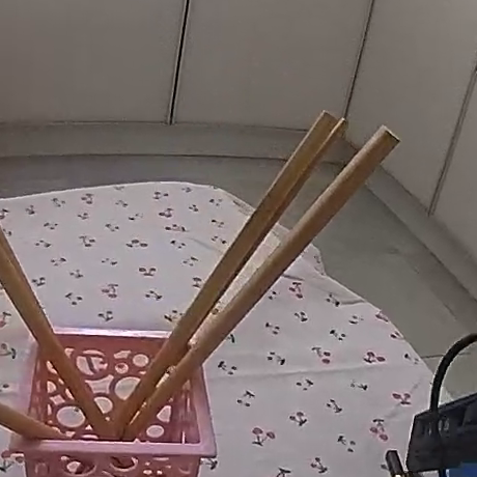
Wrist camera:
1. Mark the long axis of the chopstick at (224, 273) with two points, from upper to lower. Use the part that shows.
(337, 115) and (113, 433)
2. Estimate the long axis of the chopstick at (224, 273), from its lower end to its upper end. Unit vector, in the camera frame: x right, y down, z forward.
[0.57, -0.82, -0.06]
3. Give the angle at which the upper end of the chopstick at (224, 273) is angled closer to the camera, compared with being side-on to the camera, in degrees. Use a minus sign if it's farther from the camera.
7
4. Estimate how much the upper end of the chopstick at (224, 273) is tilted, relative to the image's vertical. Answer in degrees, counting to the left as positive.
-35
